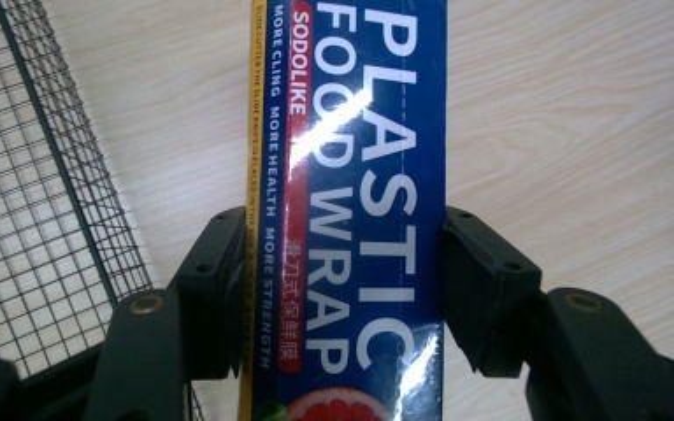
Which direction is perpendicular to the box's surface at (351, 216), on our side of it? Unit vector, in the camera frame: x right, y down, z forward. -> (0.25, -0.11, -0.96)
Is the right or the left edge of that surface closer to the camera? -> the left edge
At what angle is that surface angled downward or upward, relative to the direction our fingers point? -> upward by 24°
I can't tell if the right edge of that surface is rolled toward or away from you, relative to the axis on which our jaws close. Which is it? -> away from me
